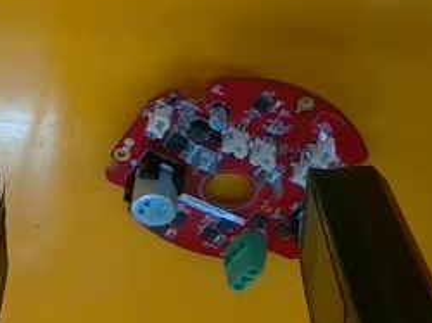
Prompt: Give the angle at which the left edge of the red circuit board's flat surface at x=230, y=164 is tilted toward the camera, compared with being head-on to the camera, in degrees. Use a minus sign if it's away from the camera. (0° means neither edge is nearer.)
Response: 2

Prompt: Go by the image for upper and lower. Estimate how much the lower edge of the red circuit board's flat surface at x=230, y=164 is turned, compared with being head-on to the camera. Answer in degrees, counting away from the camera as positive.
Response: 49

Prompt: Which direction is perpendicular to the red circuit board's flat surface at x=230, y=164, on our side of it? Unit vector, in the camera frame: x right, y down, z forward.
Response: (0.00, 0.75, -0.66)

